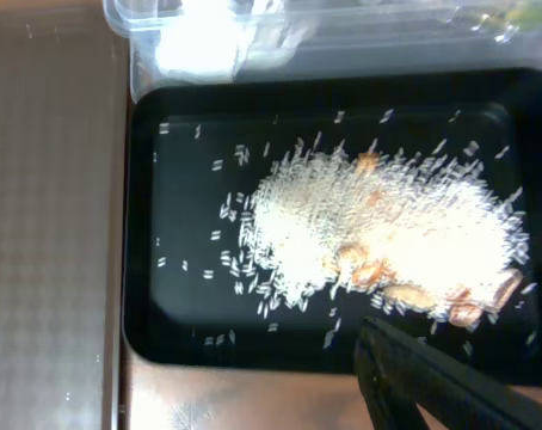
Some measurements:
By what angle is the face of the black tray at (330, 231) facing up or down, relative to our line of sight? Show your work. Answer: Normal (right, down, forward): [0.12, -0.17, -0.98]
Result: Up by 8°
